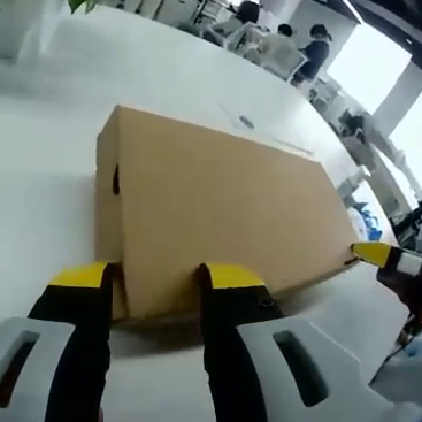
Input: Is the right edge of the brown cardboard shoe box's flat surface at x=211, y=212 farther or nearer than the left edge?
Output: farther
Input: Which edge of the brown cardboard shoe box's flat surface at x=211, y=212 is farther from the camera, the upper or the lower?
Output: upper
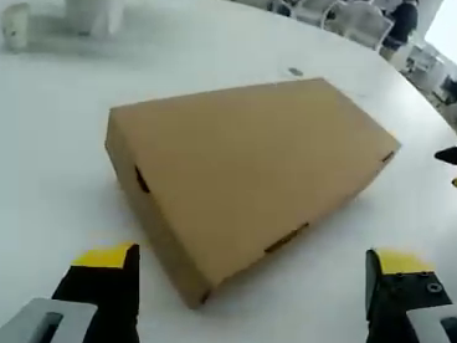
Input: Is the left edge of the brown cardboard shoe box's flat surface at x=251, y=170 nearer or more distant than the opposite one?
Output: nearer
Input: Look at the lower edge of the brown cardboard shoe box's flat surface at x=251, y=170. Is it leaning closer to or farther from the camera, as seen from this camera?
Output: closer
